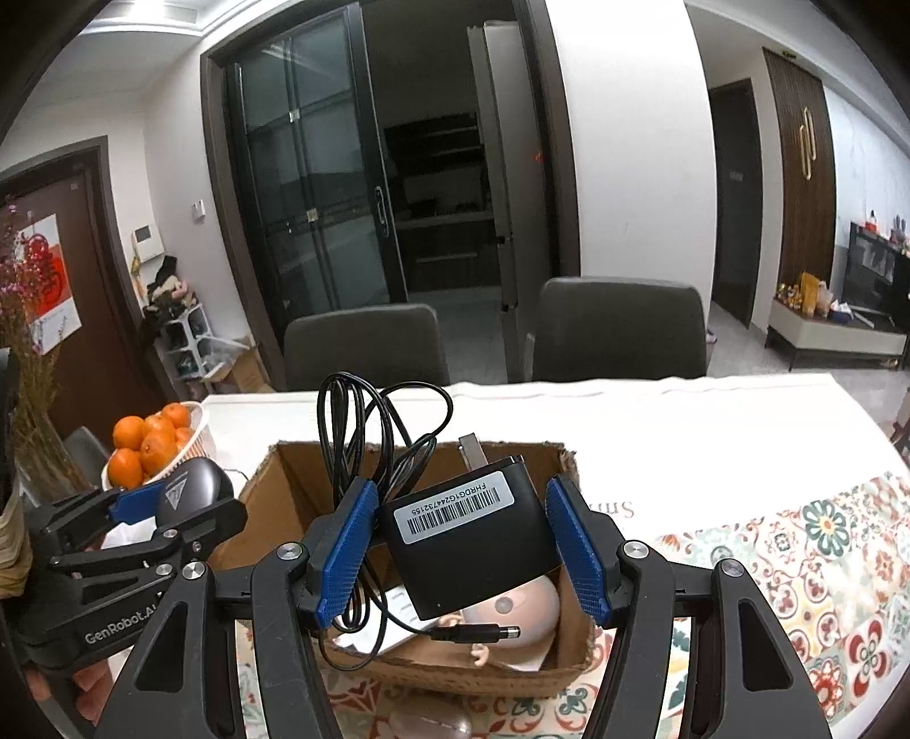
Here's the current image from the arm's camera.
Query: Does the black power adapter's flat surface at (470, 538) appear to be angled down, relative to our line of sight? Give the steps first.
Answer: Normal (right, down, forward): x=0.01, y=-0.58, z=-0.81
Result: nope
